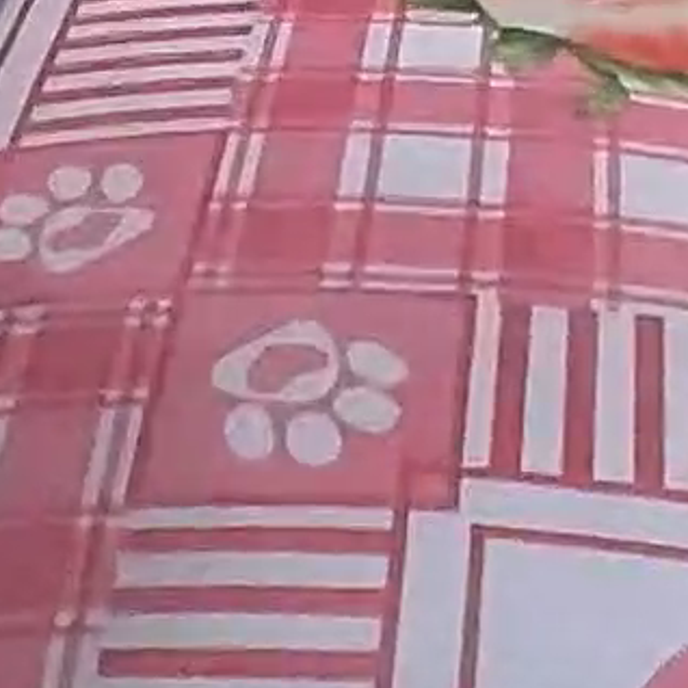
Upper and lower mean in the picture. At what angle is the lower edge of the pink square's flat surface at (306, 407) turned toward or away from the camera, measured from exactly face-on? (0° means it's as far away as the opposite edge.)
38 degrees toward.
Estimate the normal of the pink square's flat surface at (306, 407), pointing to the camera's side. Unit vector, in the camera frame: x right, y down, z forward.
(-0.05, -0.66, -0.75)
